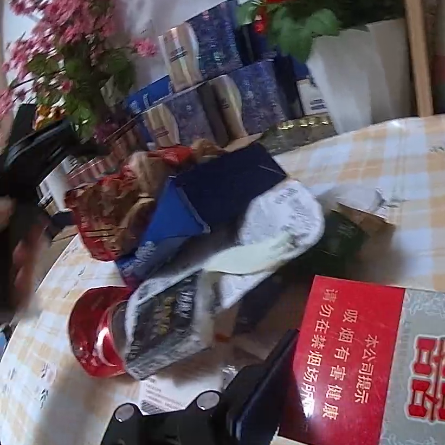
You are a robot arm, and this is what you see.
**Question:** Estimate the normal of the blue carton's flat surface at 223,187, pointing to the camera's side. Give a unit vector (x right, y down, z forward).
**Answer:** x=0.51, y=-0.45, z=-0.73

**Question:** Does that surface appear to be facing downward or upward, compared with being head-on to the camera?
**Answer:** up

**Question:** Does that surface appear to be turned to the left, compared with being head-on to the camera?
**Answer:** no

